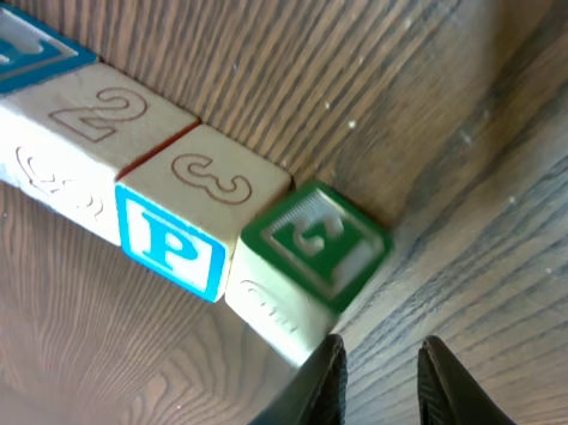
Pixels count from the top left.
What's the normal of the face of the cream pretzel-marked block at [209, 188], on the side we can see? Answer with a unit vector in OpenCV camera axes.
[0.17, -0.54, -0.82]
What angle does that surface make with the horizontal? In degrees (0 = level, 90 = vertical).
83°
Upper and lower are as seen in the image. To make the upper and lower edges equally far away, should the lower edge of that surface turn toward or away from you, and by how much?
Turn it away from me by 36°
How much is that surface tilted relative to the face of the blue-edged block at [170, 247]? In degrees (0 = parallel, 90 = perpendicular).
81°
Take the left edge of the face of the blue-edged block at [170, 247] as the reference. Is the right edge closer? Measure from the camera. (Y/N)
Y
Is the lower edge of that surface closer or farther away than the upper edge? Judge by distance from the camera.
Farther away
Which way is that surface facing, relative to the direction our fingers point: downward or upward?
Downward
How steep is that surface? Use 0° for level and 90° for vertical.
2°
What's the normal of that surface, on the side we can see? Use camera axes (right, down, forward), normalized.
[-0.48, 0.57, -0.66]
